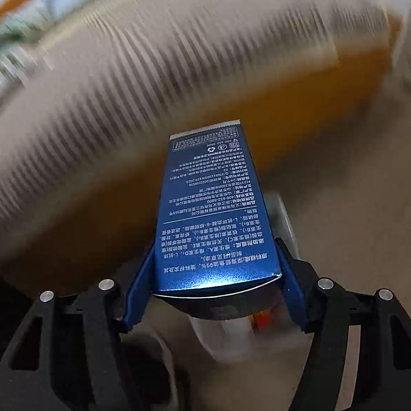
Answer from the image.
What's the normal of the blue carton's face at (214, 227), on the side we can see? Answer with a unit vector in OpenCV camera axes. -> x=-0.23, y=-0.61, z=-0.76
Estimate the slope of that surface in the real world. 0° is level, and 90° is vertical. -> 16°
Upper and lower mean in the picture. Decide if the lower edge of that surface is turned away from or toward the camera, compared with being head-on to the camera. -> Toward
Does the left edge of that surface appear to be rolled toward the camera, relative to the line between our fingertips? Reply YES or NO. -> NO
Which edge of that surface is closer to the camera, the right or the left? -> Right
